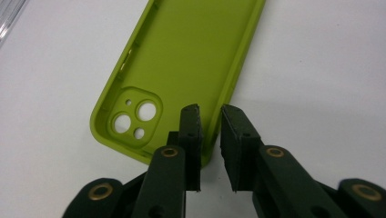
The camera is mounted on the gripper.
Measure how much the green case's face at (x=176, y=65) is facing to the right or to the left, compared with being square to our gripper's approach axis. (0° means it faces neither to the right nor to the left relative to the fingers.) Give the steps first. Normal (right, down, forward): [-0.19, -0.23, -0.96]
Fingers: [-0.01, -0.30, 0.96]
Result: To the left by 13°
